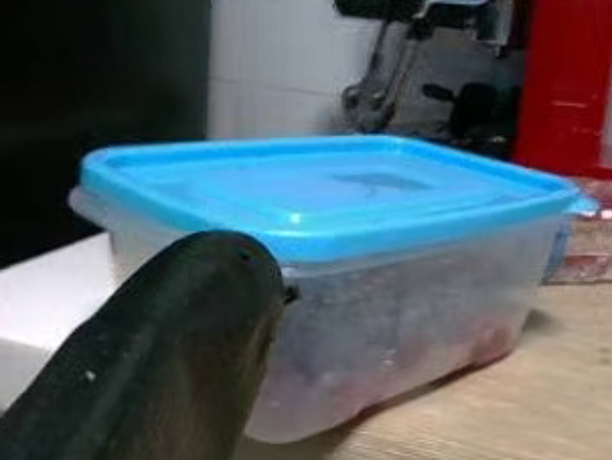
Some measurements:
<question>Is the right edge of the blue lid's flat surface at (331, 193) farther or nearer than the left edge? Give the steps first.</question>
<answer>Normal (right, down, forward): x=0.07, y=-0.96, z=-0.25
Result: farther</answer>
